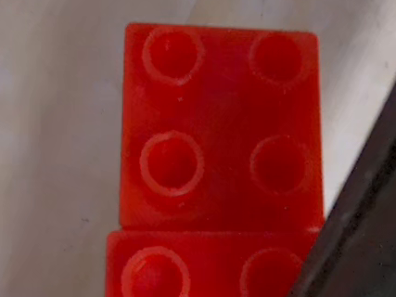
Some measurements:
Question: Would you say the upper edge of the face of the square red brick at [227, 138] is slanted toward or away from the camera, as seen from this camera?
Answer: away

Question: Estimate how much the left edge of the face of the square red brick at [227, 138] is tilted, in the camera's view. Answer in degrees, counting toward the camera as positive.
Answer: 6

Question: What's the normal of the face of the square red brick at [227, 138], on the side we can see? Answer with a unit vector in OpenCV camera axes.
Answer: x=0.06, y=-0.34, z=-0.94

